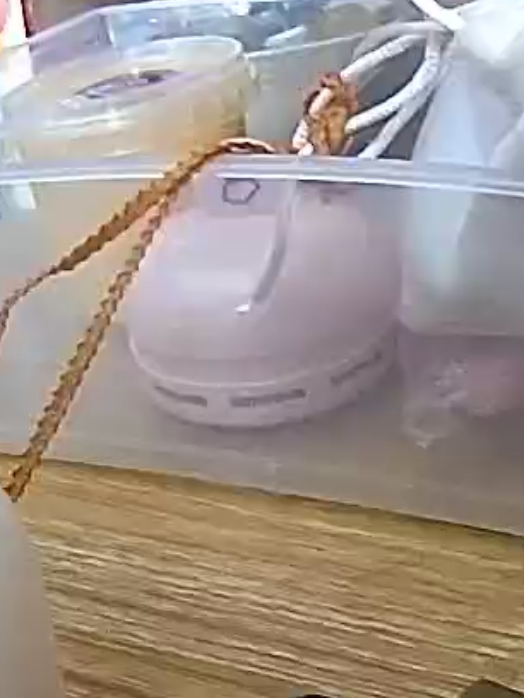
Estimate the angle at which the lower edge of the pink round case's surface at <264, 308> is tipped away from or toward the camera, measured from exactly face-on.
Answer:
away from the camera by 36°
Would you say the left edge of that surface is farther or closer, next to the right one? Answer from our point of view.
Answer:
farther
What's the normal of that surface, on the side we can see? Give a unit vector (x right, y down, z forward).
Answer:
[-0.40, 0.57, -0.72]
